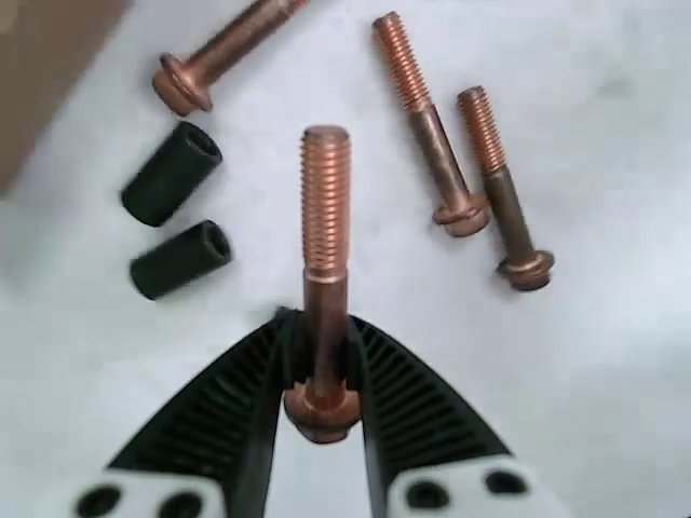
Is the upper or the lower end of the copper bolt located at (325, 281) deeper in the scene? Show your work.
Ends: upper (328, 126); lower (323, 443)
Axis, lower to upper (right, down, forward): (0.03, -0.92, -0.38)
Result: The lower end
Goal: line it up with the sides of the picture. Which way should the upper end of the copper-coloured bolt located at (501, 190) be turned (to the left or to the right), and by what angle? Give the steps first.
Ends: upper (470, 88); lower (533, 290)
Result: Turn it 17° to the right
